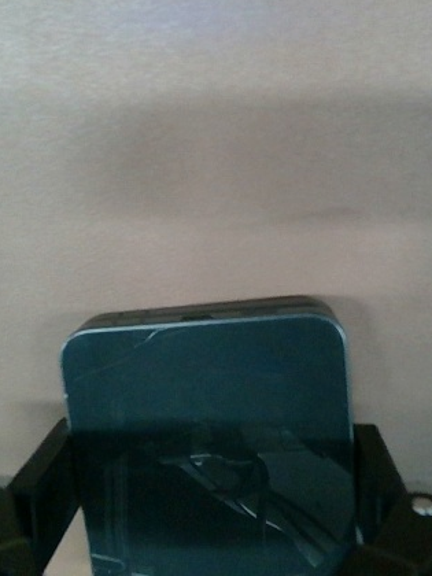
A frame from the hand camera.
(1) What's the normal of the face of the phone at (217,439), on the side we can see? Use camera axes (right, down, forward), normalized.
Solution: x=-0.11, y=0.20, z=-0.97
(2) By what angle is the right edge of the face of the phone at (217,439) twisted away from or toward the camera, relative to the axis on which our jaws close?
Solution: toward by 2°
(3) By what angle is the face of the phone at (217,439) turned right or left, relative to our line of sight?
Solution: left by 7°
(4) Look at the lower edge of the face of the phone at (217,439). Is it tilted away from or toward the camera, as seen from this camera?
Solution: away
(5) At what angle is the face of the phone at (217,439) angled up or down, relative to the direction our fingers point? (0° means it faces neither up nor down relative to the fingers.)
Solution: down by 1°
